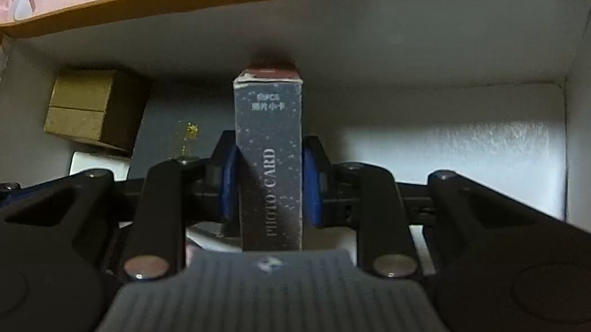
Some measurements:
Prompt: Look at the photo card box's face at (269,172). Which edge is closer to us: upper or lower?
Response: The upper edge

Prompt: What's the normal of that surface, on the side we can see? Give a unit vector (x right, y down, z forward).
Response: x=0.04, y=0.27, z=-0.96

